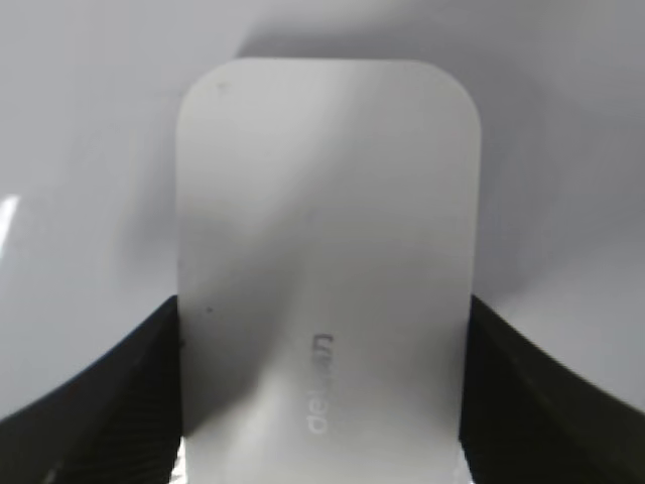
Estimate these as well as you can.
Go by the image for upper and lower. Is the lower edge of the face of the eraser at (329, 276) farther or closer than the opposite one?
Farther.
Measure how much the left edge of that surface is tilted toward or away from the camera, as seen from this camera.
Away by 1°.
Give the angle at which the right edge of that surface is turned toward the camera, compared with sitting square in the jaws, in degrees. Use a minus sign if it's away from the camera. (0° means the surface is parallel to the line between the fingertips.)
3
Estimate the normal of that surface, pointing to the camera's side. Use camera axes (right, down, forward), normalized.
(-0.03, 0.16, -0.99)
